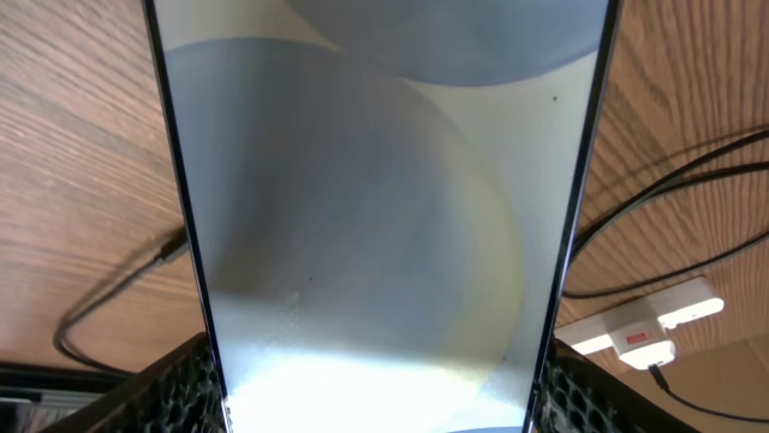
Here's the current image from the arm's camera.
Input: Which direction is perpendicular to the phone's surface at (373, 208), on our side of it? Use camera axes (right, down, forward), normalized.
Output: [-0.08, 0.35, -0.93]
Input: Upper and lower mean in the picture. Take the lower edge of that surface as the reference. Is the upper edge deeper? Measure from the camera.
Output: nope
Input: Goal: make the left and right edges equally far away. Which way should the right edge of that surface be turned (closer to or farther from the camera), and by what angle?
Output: turn it 7° farther from the camera
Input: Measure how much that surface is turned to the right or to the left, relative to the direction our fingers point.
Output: 4° left
